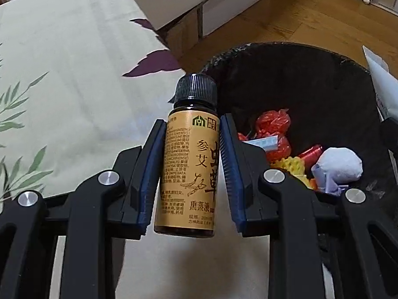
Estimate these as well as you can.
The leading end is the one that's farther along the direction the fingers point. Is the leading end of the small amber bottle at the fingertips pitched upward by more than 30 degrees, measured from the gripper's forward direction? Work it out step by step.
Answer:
Ends: upper (x=197, y=73); lower (x=183, y=236)
Axis, lower to upper (right, down, forward): x=0.07, y=-0.96, z=0.27
Fingers: x=-0.04, y=-0.57, z=0.82
Result: yes
